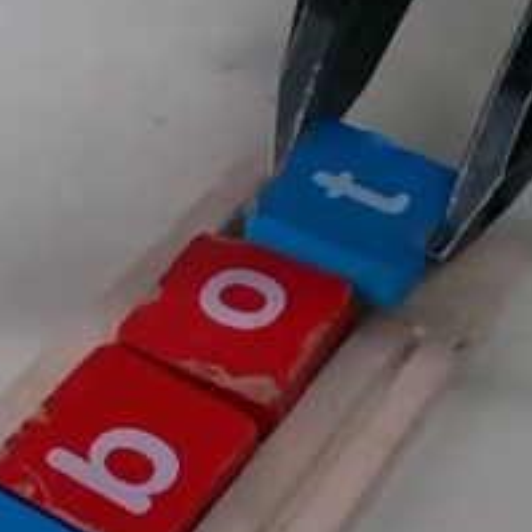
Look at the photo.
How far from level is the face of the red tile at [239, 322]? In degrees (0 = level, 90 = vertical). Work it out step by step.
Normal (right, down, forward): (0.05, -0.74, -0.67)
Up: (0.02, -0.75, -0.66)
Result: 2 degrees.
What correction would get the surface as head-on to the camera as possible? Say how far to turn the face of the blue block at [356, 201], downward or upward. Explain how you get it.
Normal (right, down, forward): (0.06, -0.68, -0.73)
Result: Turn it 46 degrees down.
